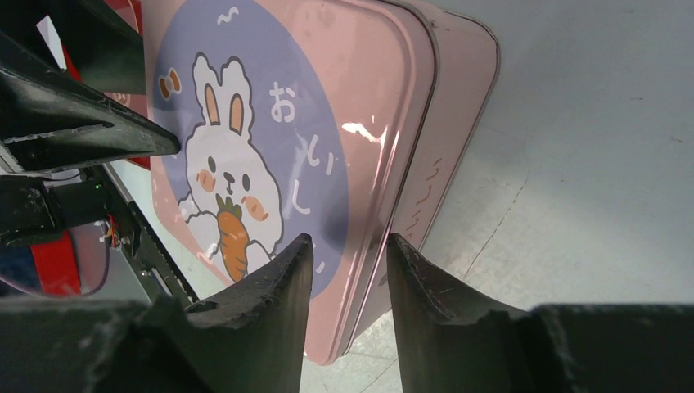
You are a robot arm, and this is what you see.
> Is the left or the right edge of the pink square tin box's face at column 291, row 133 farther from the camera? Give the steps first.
Normal (right, down, forward): [-0.63, 0.28, -0.72]
Result: Left.
